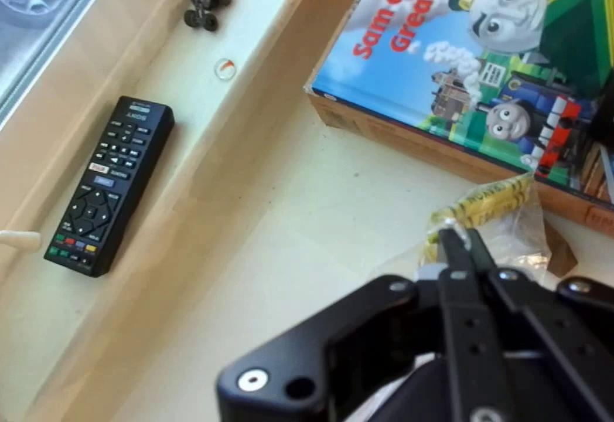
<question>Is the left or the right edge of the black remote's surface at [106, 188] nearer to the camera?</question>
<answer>The right edge.</answer>
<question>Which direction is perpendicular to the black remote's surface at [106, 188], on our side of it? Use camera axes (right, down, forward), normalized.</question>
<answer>(-0.34, -0.26, -0.90)</answer>
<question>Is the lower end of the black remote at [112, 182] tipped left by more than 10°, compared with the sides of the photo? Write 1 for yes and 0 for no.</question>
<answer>1</answer>
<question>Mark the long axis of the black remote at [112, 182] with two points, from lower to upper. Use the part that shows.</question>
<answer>[71, 270] and [151, 99]</answer>
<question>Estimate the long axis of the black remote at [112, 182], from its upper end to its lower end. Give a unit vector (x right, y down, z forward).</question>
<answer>(-0.34, 0.93, -0.14)</answer>
